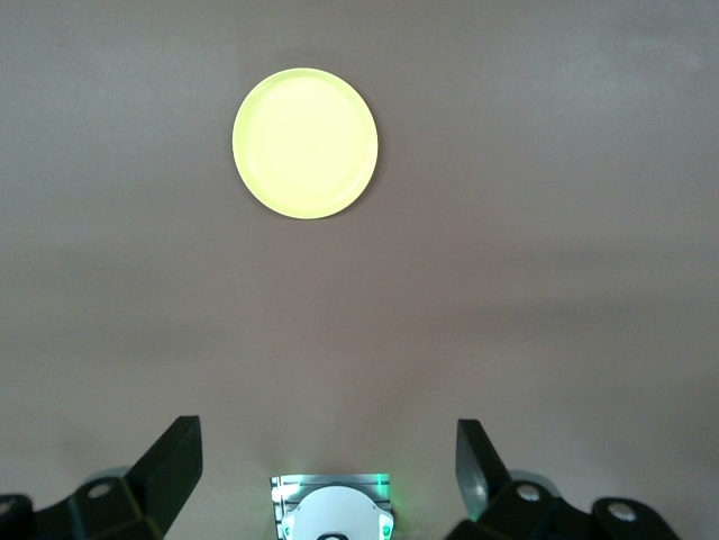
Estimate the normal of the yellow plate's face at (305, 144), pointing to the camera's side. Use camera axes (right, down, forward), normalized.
[-0.02, 0.29, -0.96]
